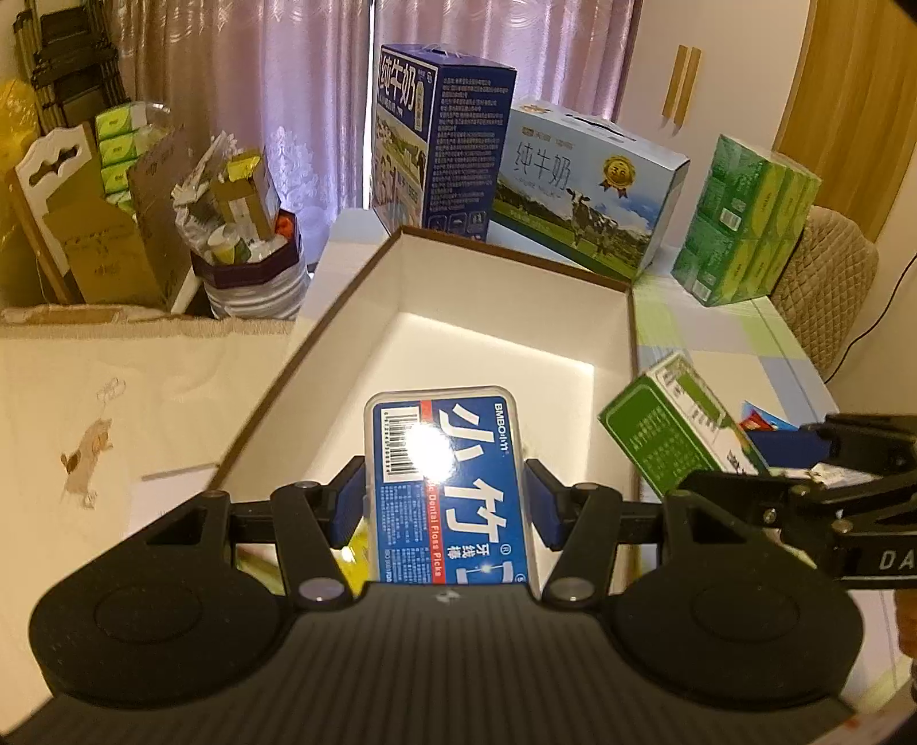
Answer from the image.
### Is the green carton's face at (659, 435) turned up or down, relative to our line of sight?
down

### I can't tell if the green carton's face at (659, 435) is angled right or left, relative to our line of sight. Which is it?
left

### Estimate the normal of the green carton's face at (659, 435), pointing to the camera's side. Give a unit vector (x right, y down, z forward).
x=-0.62, y=0.10, z=-0.78

